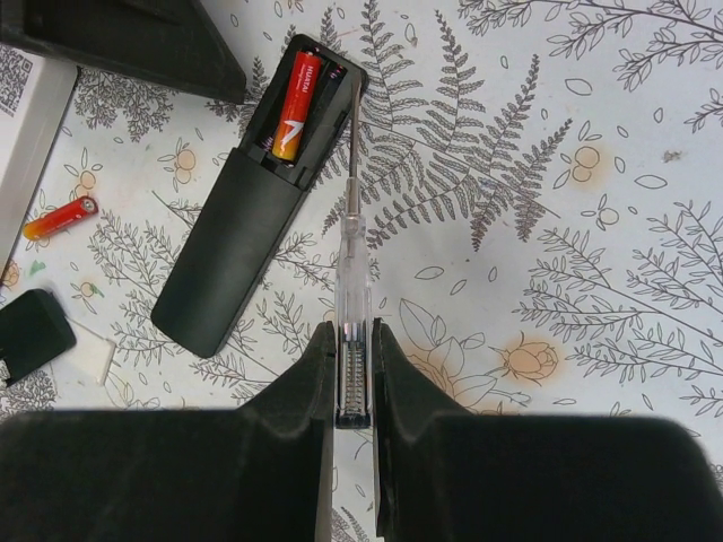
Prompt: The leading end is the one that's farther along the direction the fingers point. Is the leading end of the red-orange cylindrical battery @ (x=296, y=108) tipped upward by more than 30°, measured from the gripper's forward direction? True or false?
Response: true

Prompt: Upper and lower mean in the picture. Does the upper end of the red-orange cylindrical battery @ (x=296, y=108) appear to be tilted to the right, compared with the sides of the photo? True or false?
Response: true

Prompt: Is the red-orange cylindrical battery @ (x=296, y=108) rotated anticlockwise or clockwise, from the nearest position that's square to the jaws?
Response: clockwise

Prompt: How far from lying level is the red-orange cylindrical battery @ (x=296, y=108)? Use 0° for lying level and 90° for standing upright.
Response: 2°

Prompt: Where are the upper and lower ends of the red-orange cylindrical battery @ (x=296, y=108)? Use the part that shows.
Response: (x=311, y=53) and (x=282, y=159)

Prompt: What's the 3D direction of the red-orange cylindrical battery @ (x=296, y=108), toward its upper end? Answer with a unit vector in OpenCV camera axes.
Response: (0.30, -0.94, -0.15)

